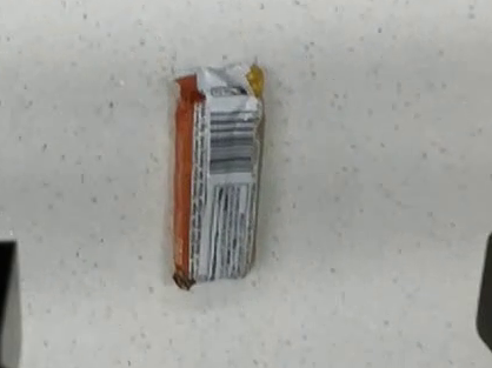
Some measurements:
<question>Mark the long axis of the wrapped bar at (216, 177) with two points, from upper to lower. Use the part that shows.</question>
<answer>(222, 63) and (210, 289)</answer>
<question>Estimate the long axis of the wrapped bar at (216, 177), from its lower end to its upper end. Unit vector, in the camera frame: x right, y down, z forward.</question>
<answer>[0.06, -0.95, -0.30]</answer>
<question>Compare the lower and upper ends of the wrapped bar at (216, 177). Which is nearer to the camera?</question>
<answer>The upper end</answer>
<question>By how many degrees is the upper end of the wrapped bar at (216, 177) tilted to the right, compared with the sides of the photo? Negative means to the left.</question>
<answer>3</answer>
